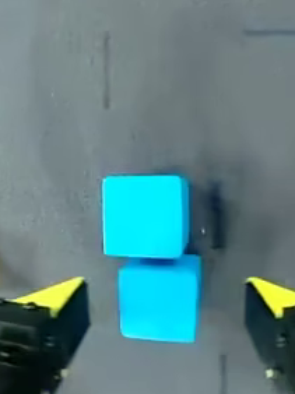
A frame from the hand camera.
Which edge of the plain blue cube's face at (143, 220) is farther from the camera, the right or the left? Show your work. Normal (right, down, forward): [-0.23, 0.05, -0.97]
Result: the left edge
